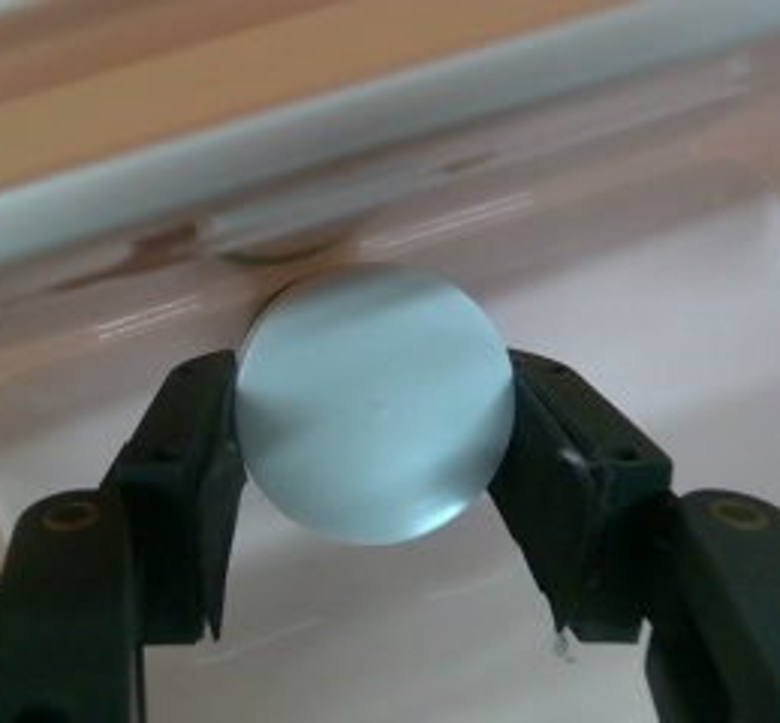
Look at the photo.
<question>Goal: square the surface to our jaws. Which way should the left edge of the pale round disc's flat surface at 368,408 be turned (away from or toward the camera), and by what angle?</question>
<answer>Turn it away from the camera by 1 degree.</answer>
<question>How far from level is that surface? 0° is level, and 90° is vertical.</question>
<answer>5 degrees.</answer>
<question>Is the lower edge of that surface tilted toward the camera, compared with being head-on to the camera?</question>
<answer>No.</answer>
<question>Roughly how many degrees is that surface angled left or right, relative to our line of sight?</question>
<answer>Right by 7 degrees.</answer>
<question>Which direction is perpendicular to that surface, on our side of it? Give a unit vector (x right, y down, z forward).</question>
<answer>(0.14, 0.08, -0.99)</answer>
